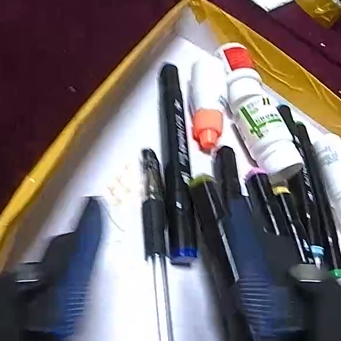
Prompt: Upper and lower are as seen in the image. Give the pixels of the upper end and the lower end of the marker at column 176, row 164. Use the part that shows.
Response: column 167, row 63 and column 184, row 264

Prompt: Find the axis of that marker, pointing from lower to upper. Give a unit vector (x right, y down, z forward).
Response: x=-0.06, y=-0.83, z=0.55

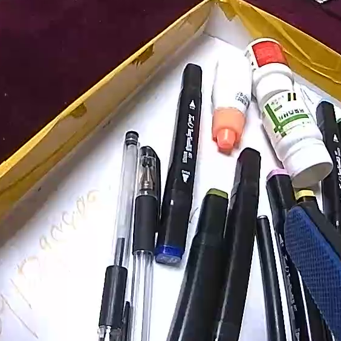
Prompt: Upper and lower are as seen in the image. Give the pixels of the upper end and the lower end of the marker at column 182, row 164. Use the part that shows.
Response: column 195, row 64 and column 166, row 264

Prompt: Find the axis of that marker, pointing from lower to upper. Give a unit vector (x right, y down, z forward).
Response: x=0.13, y=-0.81, z=0.58

